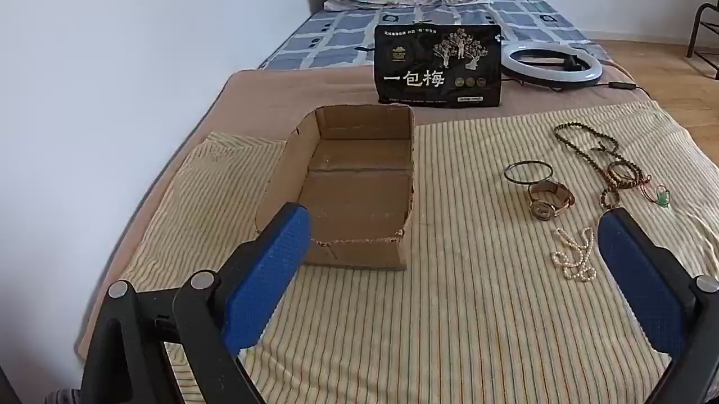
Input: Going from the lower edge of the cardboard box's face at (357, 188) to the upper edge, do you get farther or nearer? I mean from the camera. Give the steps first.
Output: Normal (right, down, forward): x=-0.17, y=-0.69, z=-0.71
Result: farther
